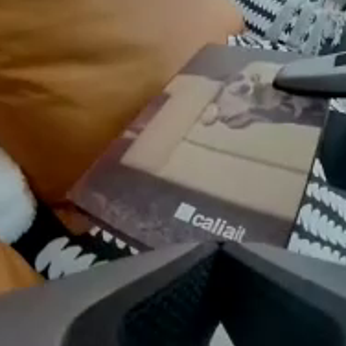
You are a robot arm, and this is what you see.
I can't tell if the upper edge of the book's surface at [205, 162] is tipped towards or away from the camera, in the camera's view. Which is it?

away from the camera

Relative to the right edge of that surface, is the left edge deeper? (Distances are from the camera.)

yes

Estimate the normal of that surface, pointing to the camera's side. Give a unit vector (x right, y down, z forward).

[-0.26, -0.50, -0.82]

